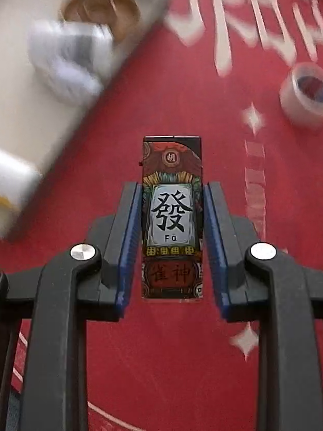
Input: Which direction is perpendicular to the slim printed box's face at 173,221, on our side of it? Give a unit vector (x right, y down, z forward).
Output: [-0.05, -0.07, -1.00]
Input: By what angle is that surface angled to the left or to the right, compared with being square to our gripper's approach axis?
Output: 2° left.
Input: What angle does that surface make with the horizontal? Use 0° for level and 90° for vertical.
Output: 15°.
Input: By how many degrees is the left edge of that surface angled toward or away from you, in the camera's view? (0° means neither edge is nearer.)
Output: 1° away.
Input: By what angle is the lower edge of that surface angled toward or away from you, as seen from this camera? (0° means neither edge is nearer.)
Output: 3° toward.
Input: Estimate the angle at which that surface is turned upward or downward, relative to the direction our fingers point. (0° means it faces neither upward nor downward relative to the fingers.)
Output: 38° up.
